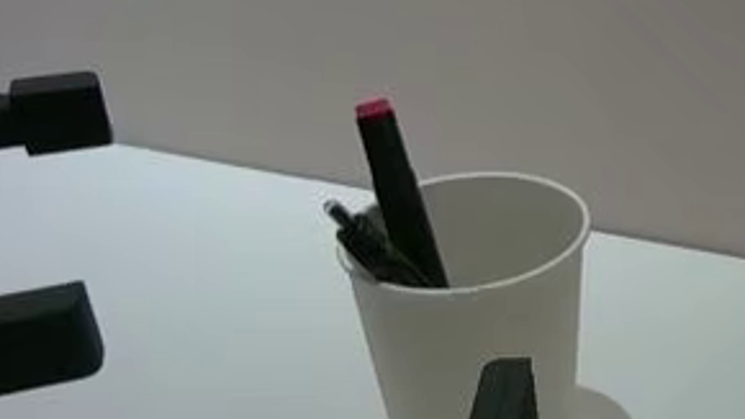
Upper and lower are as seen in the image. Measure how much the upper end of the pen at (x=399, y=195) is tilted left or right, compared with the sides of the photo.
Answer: Left by 19 degrees
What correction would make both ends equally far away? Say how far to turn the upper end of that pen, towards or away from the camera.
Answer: Turn it away from the camera by 1 degree
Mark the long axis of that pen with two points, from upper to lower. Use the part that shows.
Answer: (x=366, y=101) and (x=432, y=289)
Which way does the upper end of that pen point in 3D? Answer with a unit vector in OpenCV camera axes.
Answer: x=-0.33, y=-0.94, z=-0.01
